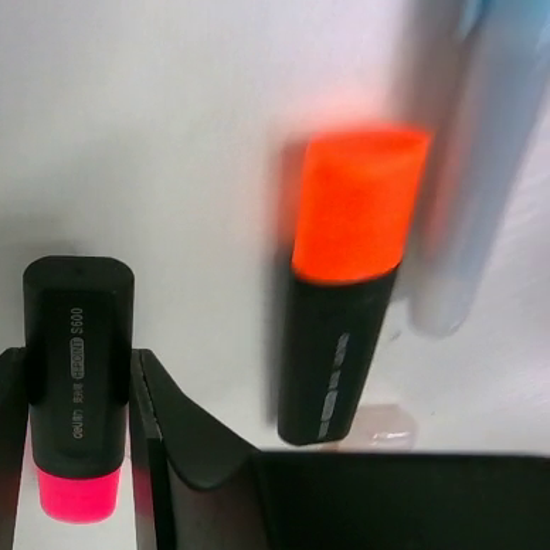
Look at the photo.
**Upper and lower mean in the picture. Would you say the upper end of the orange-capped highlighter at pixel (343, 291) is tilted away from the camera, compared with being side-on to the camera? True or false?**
False

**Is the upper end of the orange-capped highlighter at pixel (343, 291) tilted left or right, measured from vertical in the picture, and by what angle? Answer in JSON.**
{"direction": "right", "degrees": 12}

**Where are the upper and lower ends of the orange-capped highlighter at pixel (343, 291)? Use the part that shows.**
(378, 125) and (308, 448)

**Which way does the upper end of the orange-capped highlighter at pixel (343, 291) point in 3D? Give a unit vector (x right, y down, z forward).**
(0.08, -0.78, -0.62)

